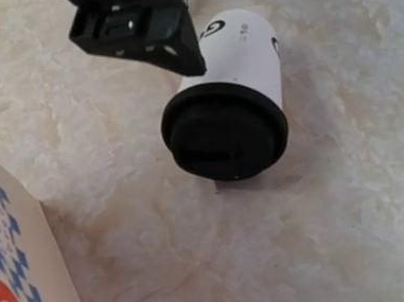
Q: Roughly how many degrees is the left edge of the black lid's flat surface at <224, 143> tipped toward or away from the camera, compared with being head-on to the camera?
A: 7° away
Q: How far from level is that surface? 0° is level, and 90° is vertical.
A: 77°
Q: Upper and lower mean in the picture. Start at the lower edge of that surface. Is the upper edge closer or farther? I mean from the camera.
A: closer
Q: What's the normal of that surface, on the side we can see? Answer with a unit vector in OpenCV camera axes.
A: (-0.11, 0.69, -0.71)
